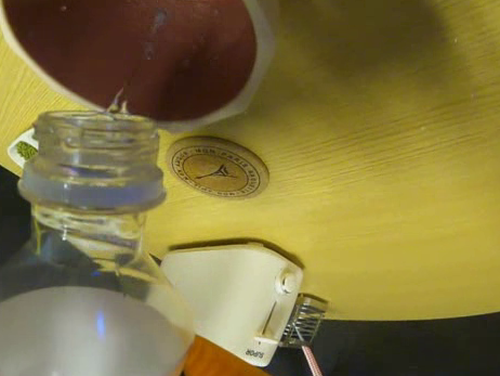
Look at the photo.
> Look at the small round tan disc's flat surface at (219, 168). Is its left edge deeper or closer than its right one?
Deeper
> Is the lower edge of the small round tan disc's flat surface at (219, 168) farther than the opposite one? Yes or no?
Yes
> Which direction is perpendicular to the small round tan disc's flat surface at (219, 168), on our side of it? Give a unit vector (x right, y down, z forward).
x=-0.23, y=0.81, z=-0.54
